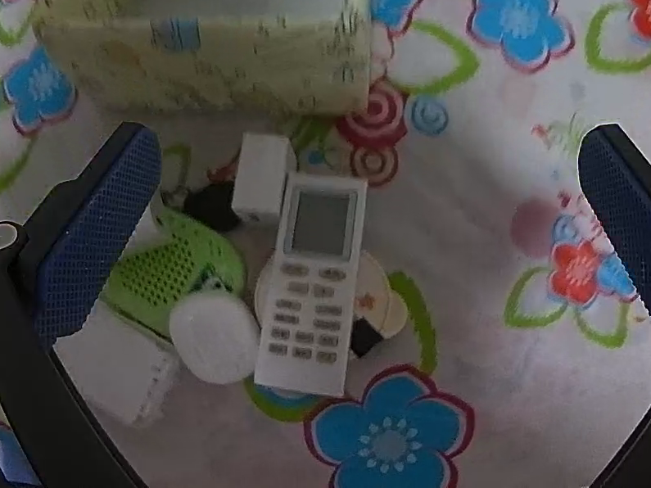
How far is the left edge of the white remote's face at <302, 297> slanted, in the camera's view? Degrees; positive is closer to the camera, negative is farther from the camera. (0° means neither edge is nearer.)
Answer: -10
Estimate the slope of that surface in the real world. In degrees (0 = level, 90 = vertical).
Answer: 1 deg.
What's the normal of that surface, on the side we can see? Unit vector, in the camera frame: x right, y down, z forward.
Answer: (-0.13, -0.22, -0.97)
